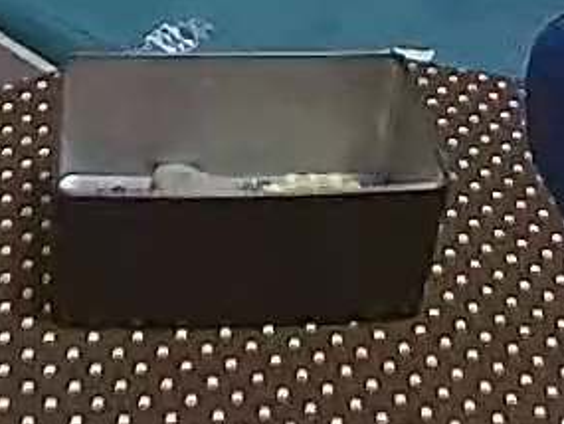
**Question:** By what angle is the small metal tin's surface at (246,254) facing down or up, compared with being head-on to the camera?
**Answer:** 42 deg down

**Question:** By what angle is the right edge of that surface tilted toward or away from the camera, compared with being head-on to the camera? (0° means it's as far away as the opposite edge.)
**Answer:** 8 deg away

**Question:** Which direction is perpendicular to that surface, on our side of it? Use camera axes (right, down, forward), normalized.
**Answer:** [0.13, 0.64, -0.76]

